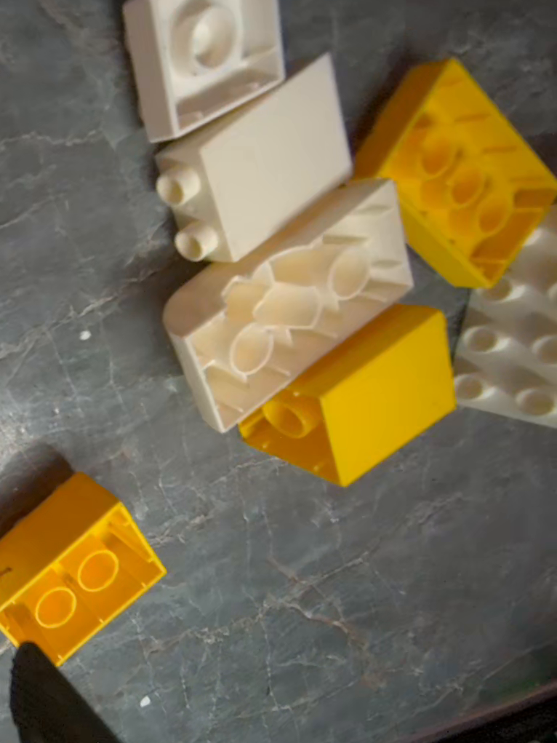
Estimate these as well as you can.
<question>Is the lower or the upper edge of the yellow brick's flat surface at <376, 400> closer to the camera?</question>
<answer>the upper edge</answer>
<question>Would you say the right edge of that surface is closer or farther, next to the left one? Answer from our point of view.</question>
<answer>farther</answer>
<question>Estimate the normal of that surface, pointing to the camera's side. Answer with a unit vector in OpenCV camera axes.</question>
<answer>[0.75, 0.26, -0.61]</answer>
